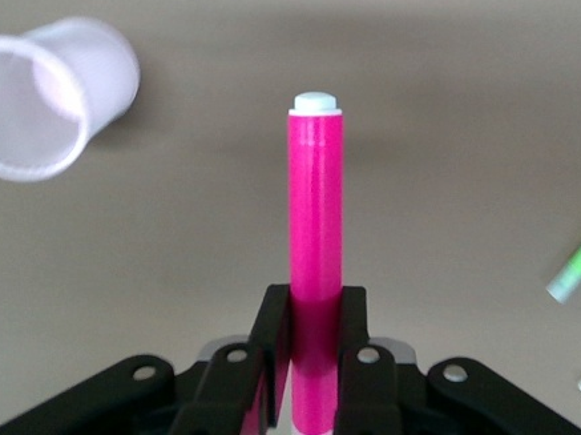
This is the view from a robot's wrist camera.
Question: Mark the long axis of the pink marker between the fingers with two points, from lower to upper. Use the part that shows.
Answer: (314,434) and (317,92)

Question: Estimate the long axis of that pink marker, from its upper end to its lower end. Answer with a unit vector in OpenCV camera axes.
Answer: (0.01, 0.95, 0.33)

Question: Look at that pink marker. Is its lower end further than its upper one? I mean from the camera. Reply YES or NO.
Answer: YES

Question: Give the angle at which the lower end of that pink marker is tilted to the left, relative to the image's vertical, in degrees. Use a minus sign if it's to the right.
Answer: 1

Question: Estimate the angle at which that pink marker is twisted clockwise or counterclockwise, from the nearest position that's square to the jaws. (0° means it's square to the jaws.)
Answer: CW by 2°.

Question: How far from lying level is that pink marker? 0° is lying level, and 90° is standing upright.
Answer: 12°.

